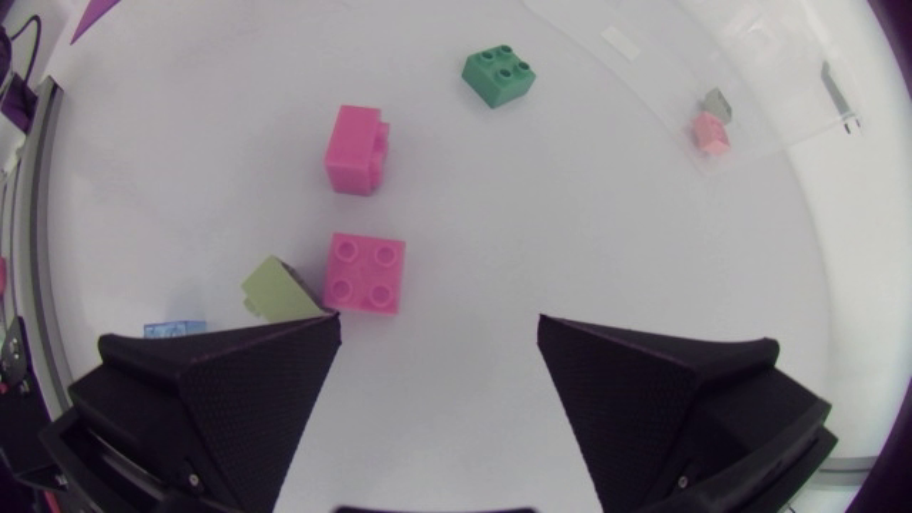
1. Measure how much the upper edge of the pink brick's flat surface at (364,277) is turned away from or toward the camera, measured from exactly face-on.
8° away
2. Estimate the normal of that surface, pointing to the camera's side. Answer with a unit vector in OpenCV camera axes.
(0.21, -0.20, -0.96)
